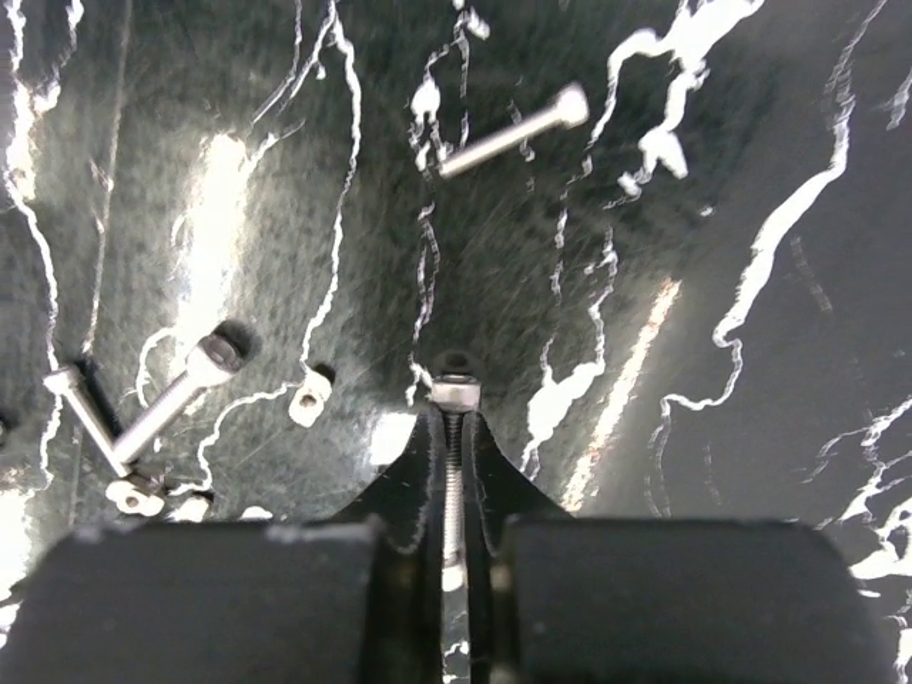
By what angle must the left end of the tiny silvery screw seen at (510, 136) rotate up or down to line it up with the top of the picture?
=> turn it up by 26 deg
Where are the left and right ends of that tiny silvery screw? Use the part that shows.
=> (438, 171) and (586, 100)
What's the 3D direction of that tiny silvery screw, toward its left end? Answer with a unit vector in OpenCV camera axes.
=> (-0.91, 0.39, 0.16)
